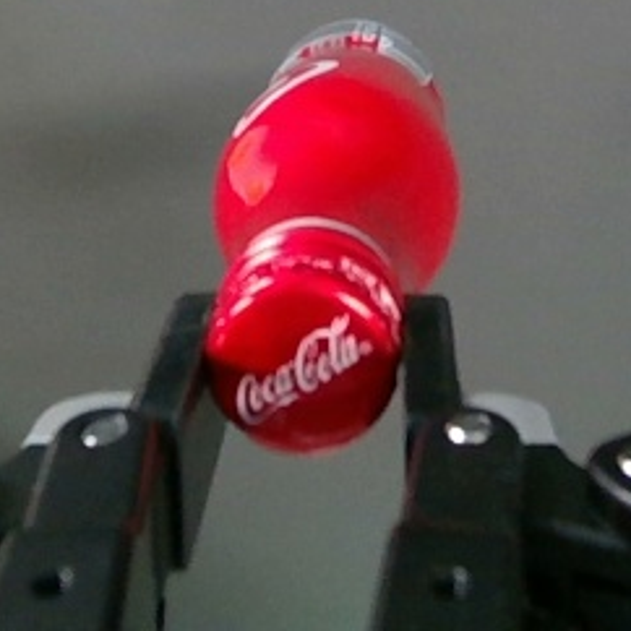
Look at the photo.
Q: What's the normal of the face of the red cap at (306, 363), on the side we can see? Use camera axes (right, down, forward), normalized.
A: x=0.01, y=0.39, z=-0.92
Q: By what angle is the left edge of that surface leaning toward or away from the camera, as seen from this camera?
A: 0 deg
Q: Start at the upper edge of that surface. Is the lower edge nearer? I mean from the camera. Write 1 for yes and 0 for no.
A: 0
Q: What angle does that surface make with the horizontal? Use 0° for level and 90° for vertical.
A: 5 deg
